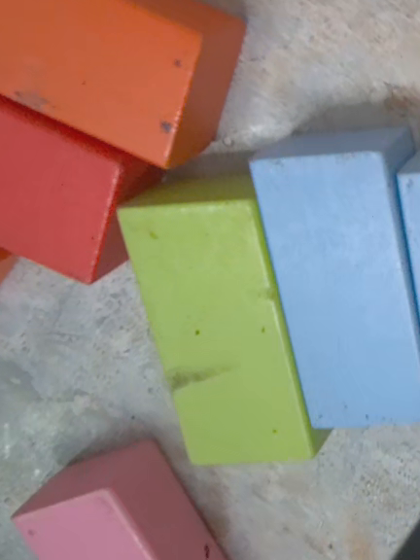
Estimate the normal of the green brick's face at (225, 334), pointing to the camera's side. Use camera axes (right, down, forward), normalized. (-0.52, 0.47, -0.72)
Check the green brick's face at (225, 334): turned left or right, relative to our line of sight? left
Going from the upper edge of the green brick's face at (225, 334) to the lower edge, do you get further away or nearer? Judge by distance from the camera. further away
